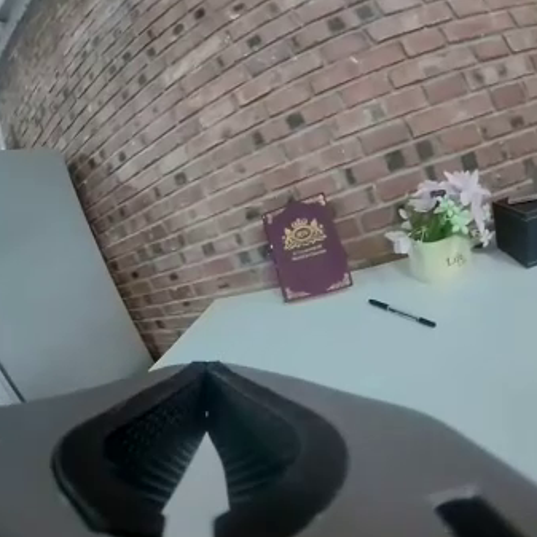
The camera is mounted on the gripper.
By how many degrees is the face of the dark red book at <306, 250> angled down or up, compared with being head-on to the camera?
up by 6 degrees

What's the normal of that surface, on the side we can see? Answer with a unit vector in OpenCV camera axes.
[-0.28, -0.04, -0.96]

